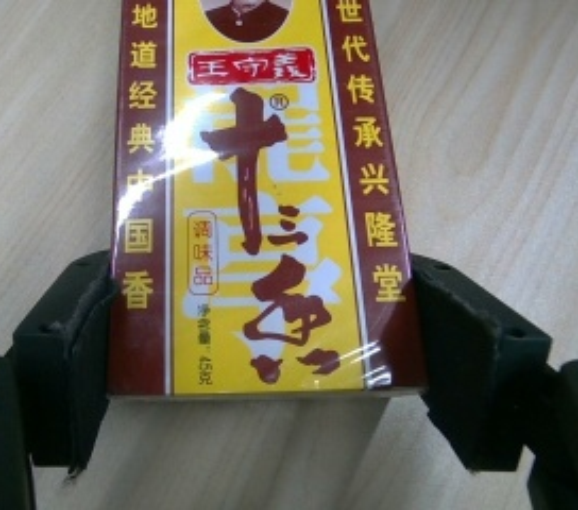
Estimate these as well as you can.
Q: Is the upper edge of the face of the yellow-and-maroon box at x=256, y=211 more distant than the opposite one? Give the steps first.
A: Normal (right, down, forward): [0.13, -0.30, -0.95]
Result: Yes
